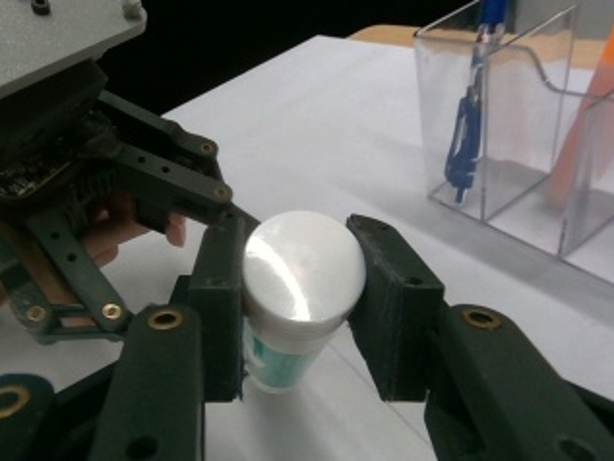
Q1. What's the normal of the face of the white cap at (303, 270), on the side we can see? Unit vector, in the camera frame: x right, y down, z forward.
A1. x=0.11, y=-0.52, z=-0.85

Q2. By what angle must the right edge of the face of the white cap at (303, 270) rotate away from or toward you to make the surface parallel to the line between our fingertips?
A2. 0°

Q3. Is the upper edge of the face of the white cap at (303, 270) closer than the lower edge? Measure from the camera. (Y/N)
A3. N

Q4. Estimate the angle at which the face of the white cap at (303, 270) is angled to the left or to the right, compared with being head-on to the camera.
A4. to the right by 7°

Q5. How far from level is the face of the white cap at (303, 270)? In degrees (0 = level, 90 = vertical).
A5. 26°

